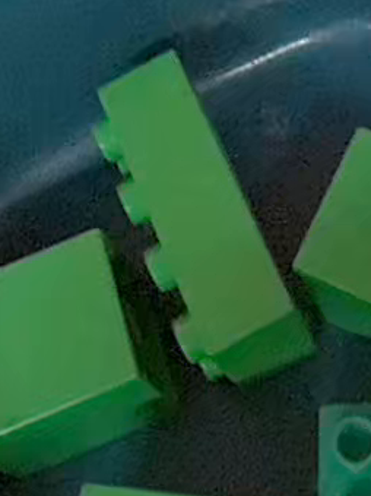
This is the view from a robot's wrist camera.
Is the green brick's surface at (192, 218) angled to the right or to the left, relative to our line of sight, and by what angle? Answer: Left by 14 deg
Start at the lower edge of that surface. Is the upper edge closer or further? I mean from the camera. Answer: Further
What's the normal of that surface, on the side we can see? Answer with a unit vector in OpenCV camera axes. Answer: [-0.23, -0.33, -0.92]
